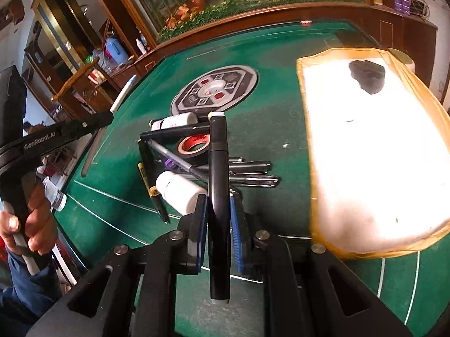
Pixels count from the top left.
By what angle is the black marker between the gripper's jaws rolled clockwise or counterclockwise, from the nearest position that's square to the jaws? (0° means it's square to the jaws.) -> 1° counterclockwise
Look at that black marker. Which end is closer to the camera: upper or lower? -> The lower end
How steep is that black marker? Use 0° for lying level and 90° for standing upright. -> 15°
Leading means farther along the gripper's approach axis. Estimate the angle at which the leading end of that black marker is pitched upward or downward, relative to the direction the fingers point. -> 49° upward
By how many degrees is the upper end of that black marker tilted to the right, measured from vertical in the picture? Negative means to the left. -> -1
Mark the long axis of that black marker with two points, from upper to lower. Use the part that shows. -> (218, 112) and (220, 300)
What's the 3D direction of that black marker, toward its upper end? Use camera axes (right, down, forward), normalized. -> x=-0.02, y=-0.94, z=0.35
